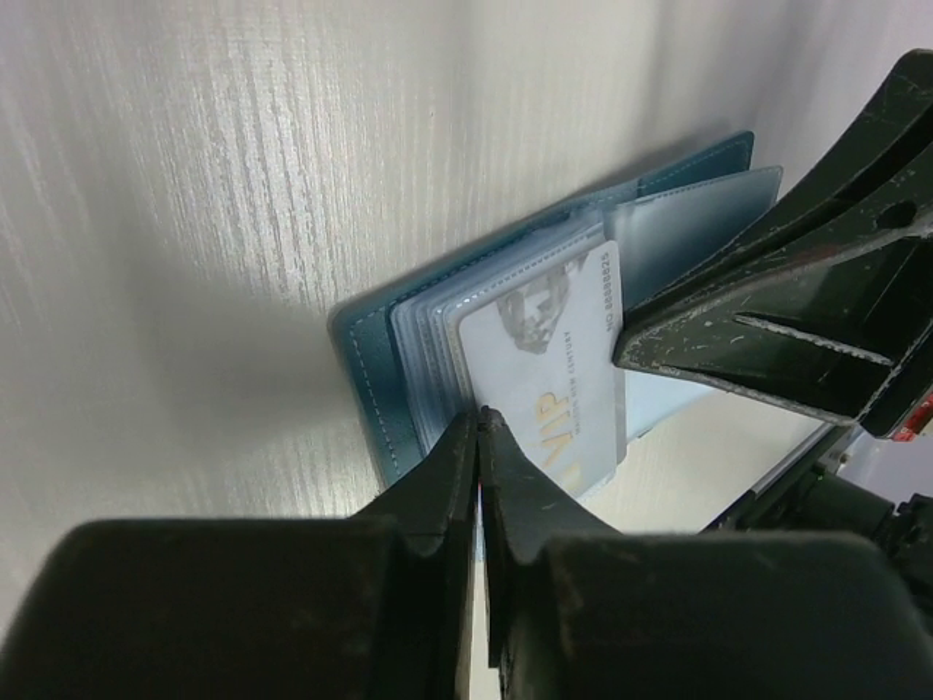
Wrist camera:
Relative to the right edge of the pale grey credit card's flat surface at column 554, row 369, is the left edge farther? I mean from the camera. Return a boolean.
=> False
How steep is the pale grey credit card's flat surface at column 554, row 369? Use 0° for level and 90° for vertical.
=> 6°
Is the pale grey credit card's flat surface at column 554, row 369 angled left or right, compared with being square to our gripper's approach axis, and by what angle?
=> Right by 39°
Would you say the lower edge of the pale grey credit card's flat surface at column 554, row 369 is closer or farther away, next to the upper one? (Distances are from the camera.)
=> Farther away
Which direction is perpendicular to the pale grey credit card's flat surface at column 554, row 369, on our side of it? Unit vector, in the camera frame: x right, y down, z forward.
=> (0.56, 0.35, -0.75)
